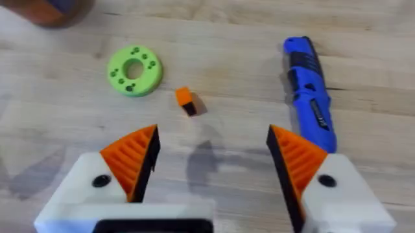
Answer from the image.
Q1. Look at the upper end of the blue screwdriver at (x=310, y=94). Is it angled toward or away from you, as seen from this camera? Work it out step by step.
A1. Ends: upper (x=298, y=34); lower (x=322, y=154)
Axis, lower to upper (right, down, forward): [-0.09, -0.97, 0.22]
Result: away from me

